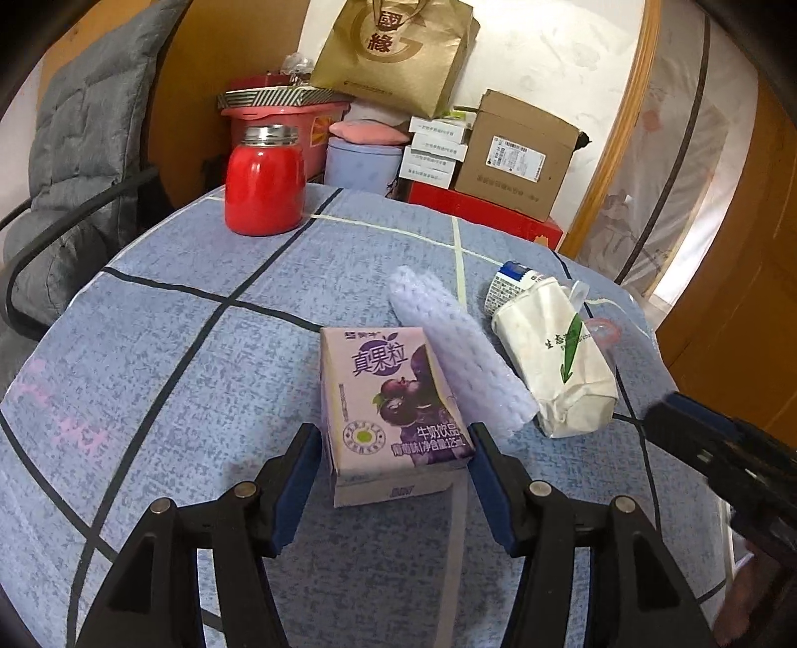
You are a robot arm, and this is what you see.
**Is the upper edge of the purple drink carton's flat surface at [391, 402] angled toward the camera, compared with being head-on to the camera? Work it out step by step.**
Normal (right, down, forward): [0.16, -0.75, -0.64]
Result: no

